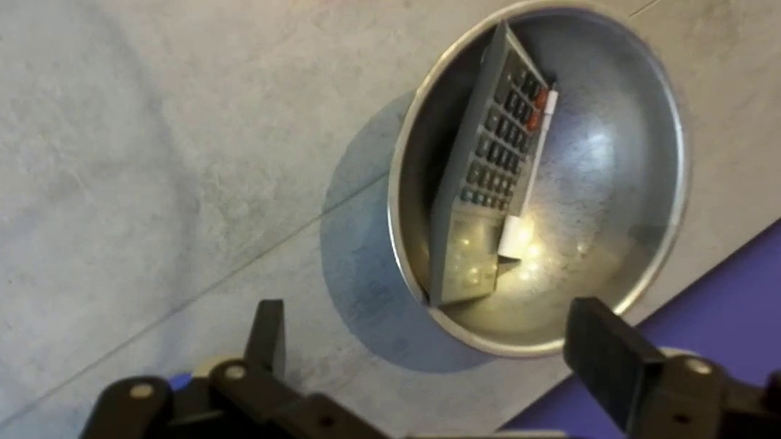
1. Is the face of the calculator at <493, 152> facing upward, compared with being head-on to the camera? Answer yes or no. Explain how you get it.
Normal (right, down, forward): [0.75, 0.34, -0.57]
Result: no
